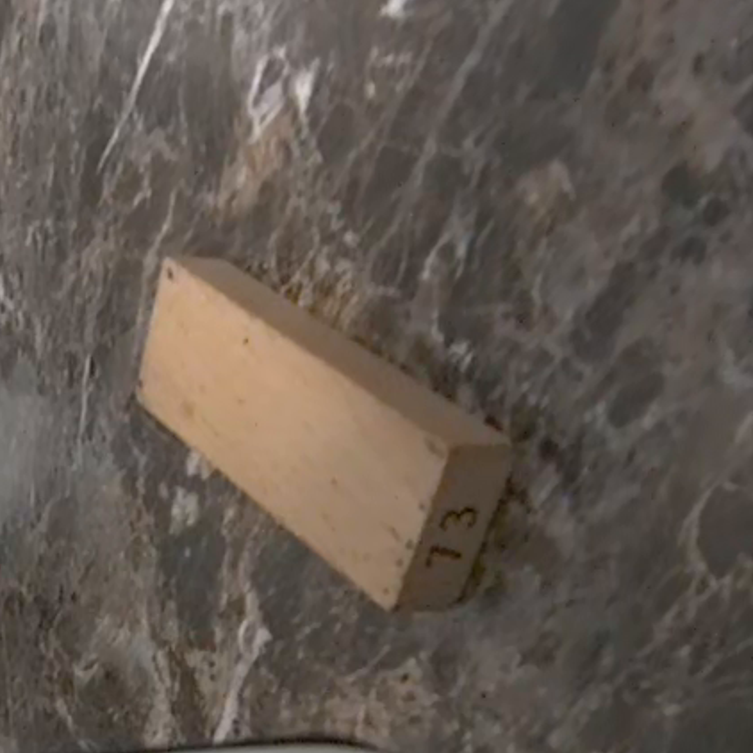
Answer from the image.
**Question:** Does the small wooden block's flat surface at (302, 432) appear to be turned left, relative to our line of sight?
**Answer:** yes

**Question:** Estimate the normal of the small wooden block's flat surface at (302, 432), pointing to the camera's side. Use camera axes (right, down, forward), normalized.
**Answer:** (-0.71, -0.03, -0.71)

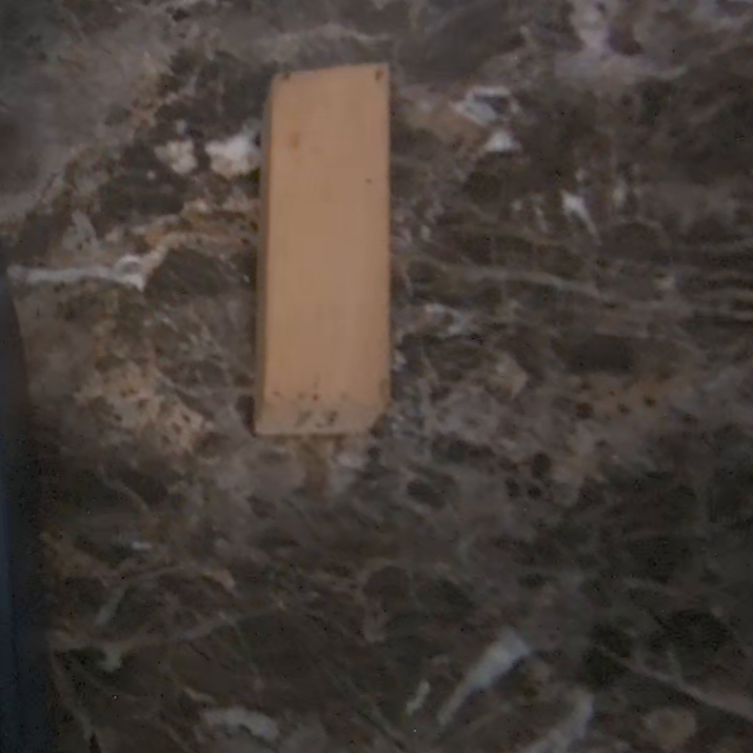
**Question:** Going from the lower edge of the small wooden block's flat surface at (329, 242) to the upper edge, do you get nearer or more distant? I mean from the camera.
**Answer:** more distant

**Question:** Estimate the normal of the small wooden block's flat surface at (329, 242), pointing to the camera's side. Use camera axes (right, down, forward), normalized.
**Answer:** (0.27, -0.45, -0.85)

